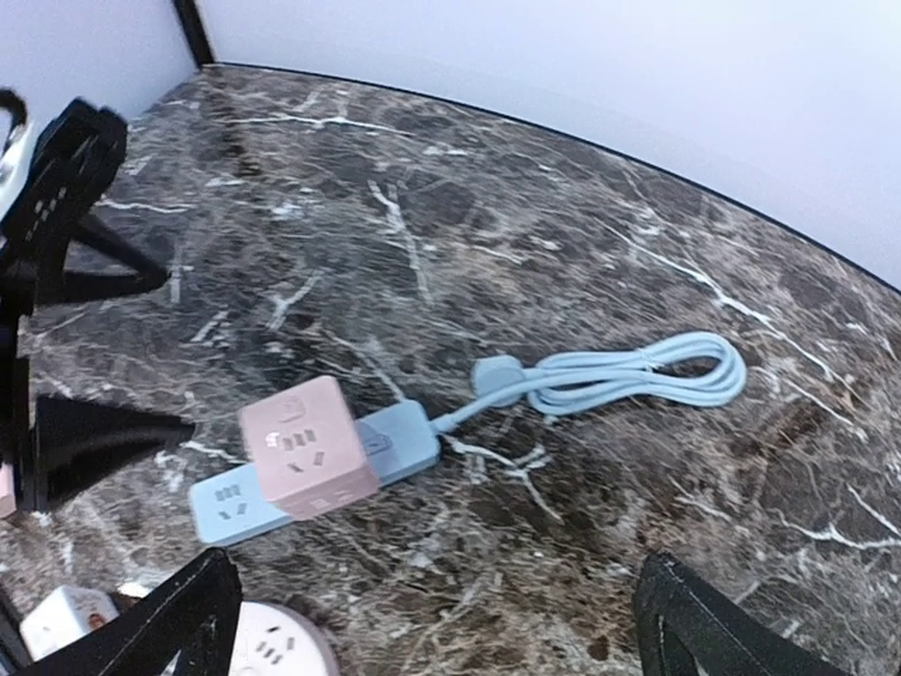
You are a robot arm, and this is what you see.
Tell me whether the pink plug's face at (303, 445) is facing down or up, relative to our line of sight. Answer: up
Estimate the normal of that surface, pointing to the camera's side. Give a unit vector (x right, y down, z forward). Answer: [0.00, -0.51, -0.86]
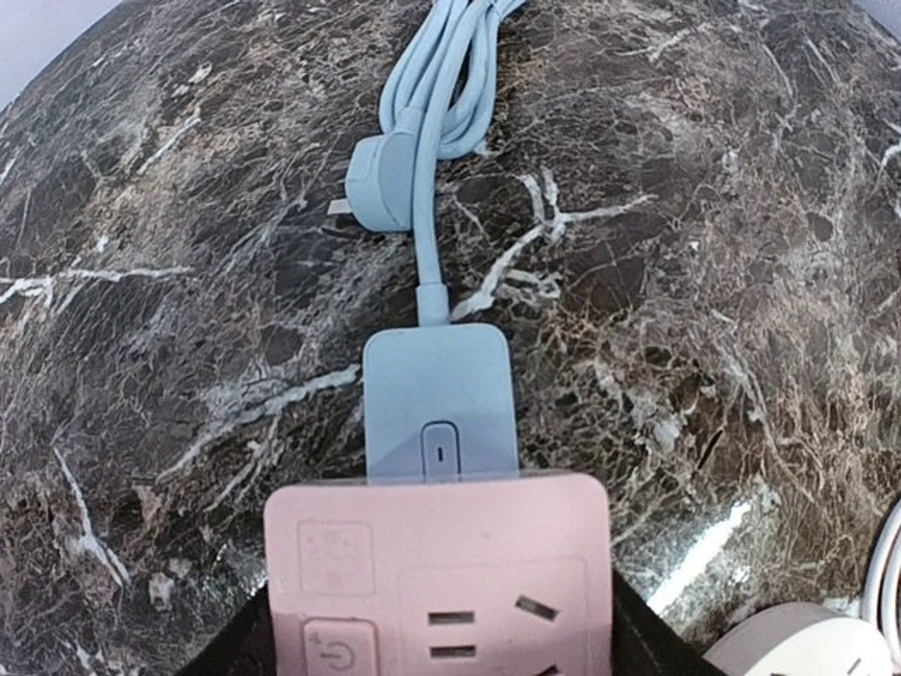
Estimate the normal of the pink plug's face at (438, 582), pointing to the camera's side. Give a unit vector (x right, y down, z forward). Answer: [0.02, -0.23, -0.97]
